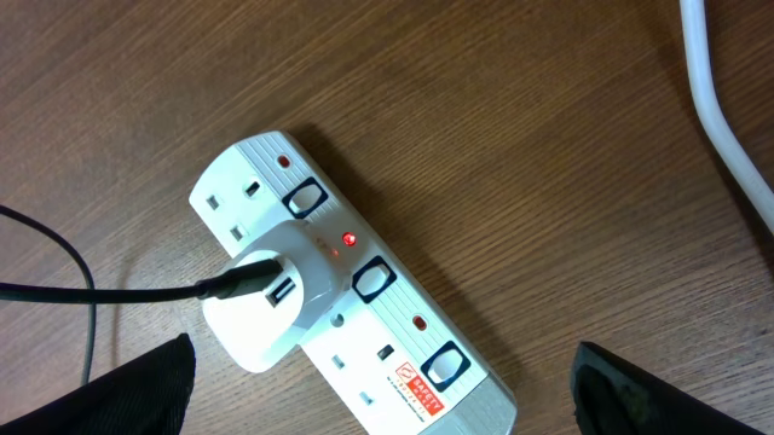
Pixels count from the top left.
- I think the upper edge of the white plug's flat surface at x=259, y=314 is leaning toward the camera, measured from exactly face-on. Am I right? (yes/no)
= yes
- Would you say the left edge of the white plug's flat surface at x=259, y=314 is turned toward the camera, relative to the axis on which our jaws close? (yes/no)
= no
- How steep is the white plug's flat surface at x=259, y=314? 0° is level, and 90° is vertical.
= 7°
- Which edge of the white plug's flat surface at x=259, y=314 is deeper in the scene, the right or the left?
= left
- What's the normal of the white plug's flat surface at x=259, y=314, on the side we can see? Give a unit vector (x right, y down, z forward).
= (-0.33, 0.11, -0.94)
